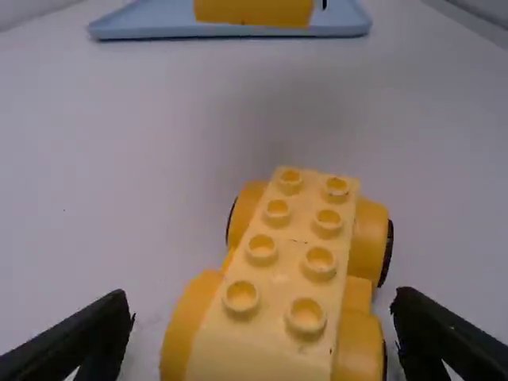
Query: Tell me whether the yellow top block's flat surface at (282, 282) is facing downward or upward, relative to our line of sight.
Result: upward
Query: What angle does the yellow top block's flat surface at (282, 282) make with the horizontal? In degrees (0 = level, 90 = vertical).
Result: 1°
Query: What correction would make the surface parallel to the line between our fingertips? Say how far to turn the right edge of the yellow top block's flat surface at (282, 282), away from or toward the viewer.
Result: 0°
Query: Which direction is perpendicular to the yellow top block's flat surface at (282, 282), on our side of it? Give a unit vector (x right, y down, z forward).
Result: [-0.02, -0.76, -0.65]
